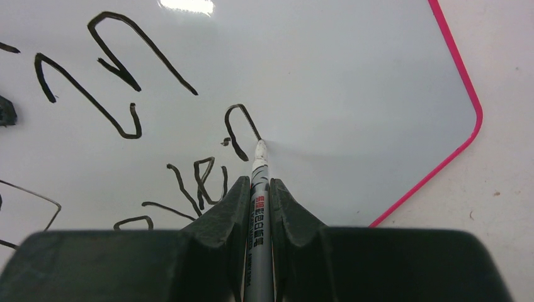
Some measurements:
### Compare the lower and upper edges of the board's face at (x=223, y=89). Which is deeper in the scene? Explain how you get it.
Normal (right, down, forward): (0.25, 0.36, -0.90)
Result: lower

